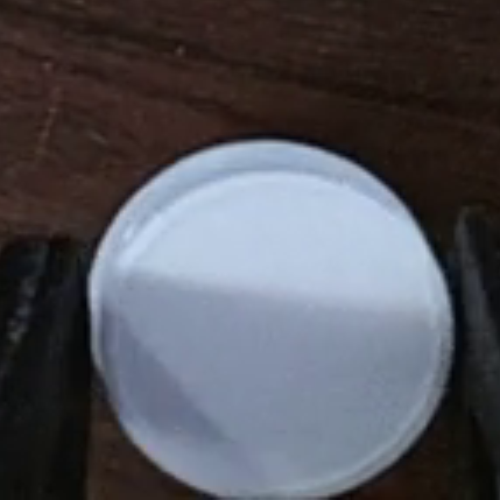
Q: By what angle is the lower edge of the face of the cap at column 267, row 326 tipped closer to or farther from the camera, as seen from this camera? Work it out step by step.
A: Normal (right, down, forward): x=-0.03, y=0.05, z=-1.00
Result: 7 deg farther from the camera
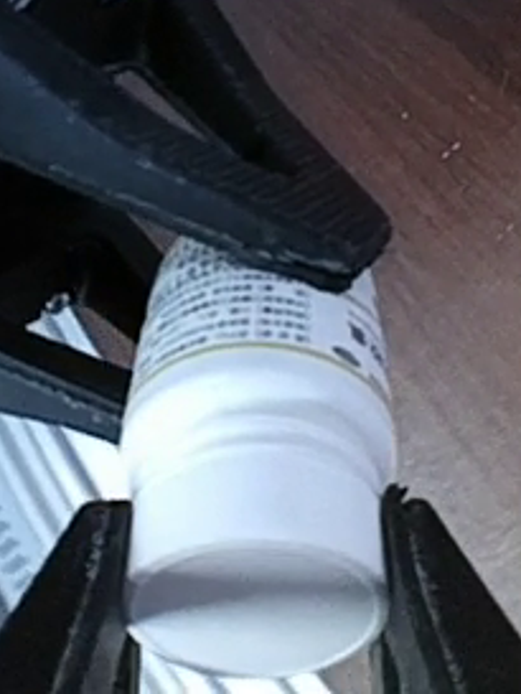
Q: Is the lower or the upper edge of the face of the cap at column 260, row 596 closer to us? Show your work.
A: Normal (right, down, forward): x=0.00, y=0.54, z=-0.84
Result: the upper edge
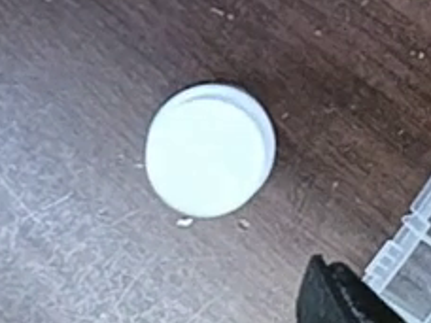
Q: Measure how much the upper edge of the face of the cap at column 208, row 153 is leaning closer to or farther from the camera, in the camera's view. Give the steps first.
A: Normal (right, down, forward): x=-0.03, y=0.11, z=-0.99
Result: 6 deg closer to the camera
